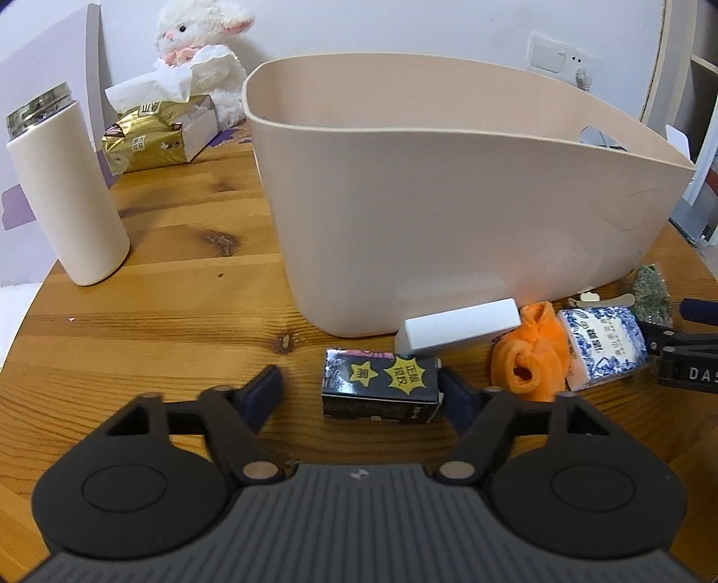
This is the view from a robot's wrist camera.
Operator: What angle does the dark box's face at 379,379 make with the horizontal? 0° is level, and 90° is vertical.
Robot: 1°.
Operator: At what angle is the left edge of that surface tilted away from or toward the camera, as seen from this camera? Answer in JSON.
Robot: {"direction": "toward", "degrees": 5}
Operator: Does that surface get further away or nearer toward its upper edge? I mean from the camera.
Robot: Further away.
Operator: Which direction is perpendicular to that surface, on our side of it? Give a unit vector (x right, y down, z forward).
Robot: x=0.02, y=-0.67, z=-0.75
